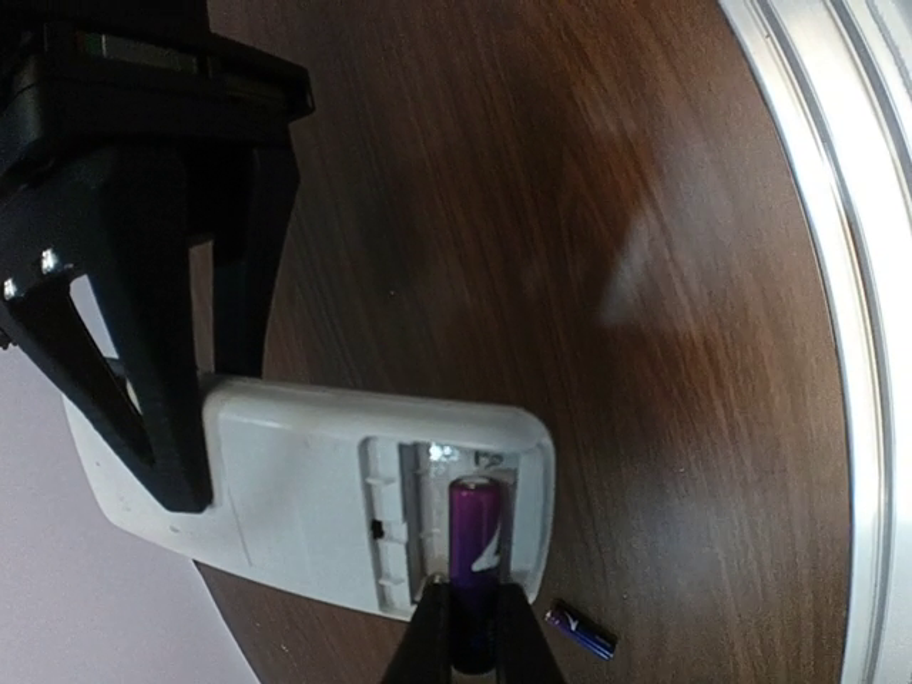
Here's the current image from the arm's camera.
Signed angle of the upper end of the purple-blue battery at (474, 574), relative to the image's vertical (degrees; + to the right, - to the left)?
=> 2
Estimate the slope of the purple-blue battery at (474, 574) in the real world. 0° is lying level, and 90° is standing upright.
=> 7°
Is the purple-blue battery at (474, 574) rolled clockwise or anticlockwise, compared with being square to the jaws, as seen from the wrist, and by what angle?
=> 1° clockwise
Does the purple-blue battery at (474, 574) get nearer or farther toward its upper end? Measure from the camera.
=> Nearer
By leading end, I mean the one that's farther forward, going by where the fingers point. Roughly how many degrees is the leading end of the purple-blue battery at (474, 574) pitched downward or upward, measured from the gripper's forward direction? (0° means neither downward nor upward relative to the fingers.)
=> 73° up
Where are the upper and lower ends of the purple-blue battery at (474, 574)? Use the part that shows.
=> (477, 476) and (471, 673)
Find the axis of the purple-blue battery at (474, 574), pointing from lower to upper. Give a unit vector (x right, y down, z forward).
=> (0.02, -0.99, -0.10)
